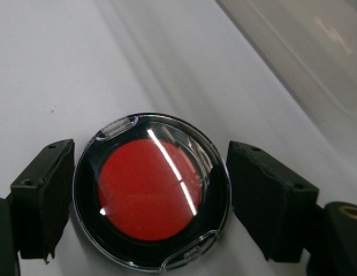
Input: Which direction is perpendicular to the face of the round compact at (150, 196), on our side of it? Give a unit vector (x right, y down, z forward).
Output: x=0.18, y=-0.34, z=-0.92
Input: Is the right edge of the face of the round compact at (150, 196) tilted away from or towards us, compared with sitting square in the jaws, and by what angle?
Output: towards by 1°
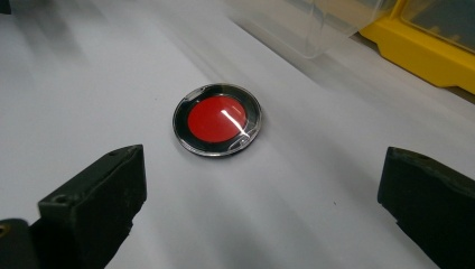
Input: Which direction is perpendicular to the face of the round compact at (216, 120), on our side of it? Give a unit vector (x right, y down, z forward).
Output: x=-0.05, y=-0.53, z=-0.85
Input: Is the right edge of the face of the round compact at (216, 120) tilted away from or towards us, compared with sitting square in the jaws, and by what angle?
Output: towards by 3°
